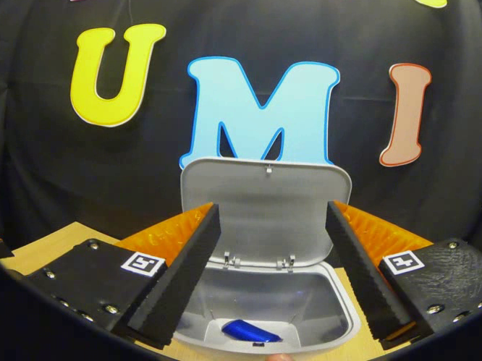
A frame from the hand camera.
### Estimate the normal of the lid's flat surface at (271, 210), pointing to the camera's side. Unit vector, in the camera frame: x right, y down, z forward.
[-0.06, 0.54, -0.84]

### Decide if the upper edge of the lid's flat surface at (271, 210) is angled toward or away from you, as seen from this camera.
Toward

